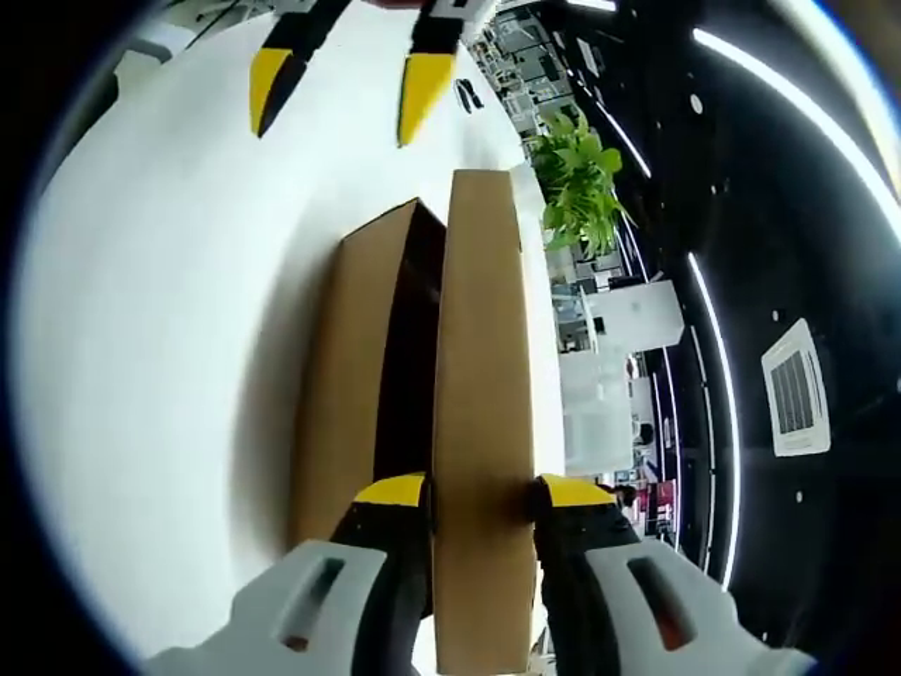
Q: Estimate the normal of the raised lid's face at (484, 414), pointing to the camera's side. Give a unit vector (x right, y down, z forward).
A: (-0.03, -0.46, -0.88)
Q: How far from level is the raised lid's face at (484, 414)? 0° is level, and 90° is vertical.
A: 59 degrees
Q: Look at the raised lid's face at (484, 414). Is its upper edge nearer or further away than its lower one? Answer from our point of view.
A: further away
